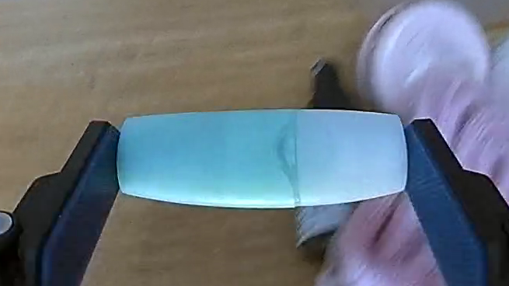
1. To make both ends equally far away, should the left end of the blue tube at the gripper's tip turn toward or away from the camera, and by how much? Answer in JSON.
{"turn": "toward", "degrees": 6}
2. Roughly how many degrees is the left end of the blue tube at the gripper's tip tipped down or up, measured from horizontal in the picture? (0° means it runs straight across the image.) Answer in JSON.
{"direction": "none", "degrees": 0}
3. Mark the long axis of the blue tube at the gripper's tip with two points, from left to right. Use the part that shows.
x=109, y=157 and x=408, y=156
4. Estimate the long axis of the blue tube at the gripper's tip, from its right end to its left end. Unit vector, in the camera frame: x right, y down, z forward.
x=-0.99, y=0.01, z=0.11
